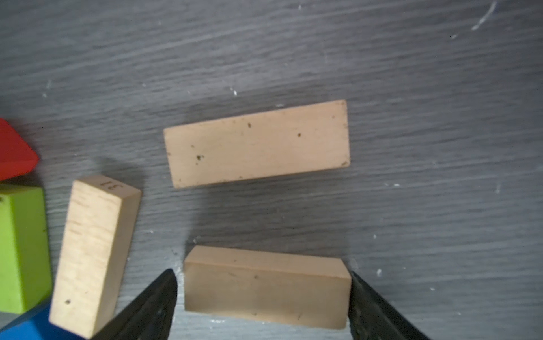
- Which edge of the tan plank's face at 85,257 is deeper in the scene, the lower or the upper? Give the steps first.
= Normal (right, down, forward): (0.00, 0.16, -0.99)
Result: The lower edge.
